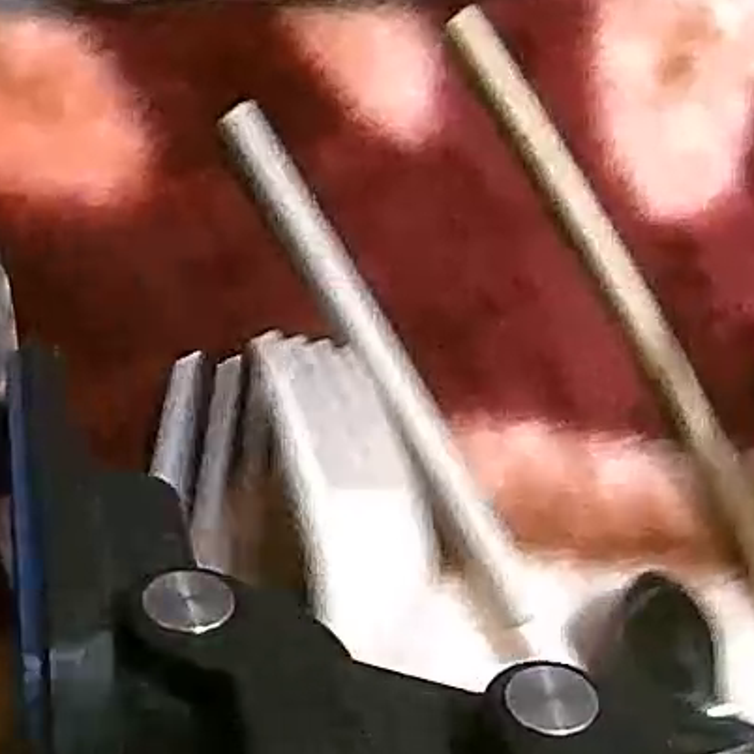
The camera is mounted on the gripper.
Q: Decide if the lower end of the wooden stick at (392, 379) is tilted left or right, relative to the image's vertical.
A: right
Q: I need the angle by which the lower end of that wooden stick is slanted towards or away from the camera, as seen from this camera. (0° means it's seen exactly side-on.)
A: 2 degrees towards the camera
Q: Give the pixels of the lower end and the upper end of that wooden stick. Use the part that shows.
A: (543, 650) and (231, 109)
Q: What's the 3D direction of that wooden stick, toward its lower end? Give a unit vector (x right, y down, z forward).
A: [0.51, 0.86, -0.05]
